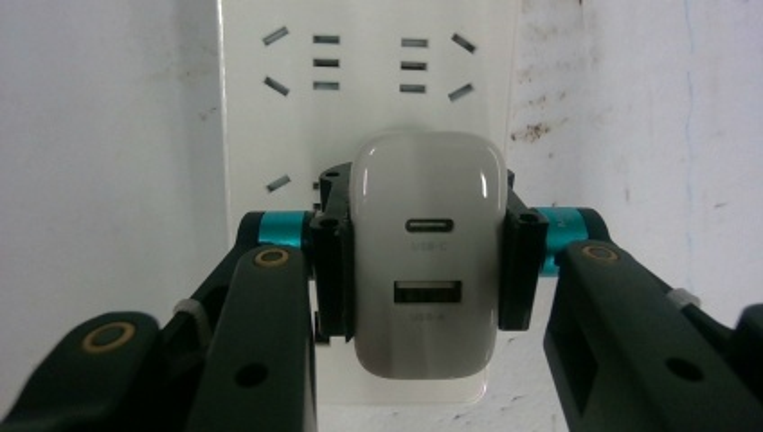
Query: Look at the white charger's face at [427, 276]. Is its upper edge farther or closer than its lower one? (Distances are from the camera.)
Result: closer
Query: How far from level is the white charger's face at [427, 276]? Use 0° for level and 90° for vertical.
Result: 2°
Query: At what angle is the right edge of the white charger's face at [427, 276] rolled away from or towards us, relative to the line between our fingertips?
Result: 0°
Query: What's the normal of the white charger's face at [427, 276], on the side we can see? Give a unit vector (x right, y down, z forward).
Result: [0.00, 0.18, -0.98]
